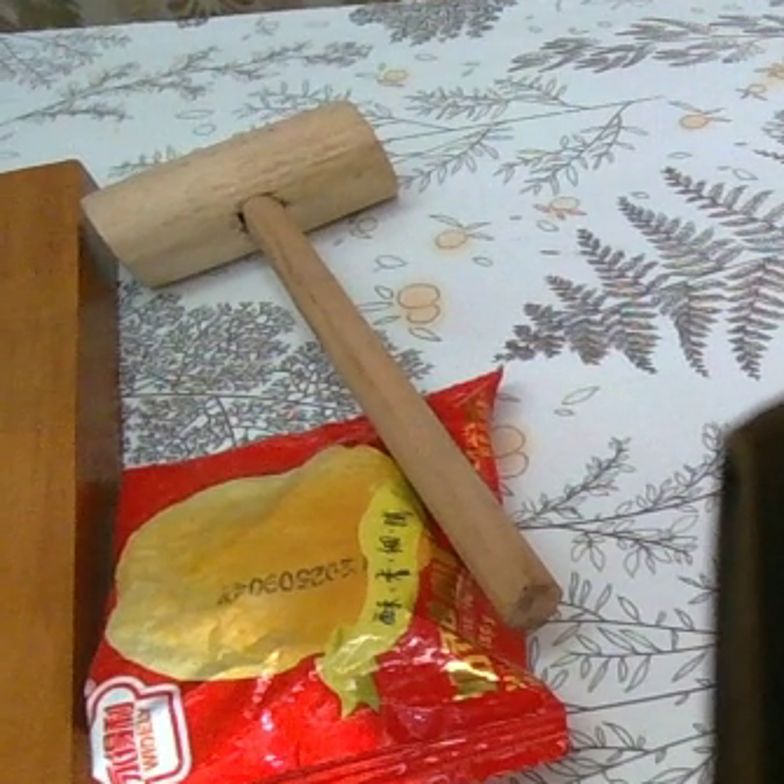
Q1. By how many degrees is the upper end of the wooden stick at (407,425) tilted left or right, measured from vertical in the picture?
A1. 34 degrees left.

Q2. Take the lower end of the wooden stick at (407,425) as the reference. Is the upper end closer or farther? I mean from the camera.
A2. Farther.

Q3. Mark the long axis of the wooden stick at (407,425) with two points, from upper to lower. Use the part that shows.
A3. (253,198) and (542,623)

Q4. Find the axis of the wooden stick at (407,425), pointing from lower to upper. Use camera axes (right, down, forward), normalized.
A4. [-0.35, -0.55, 0.76]

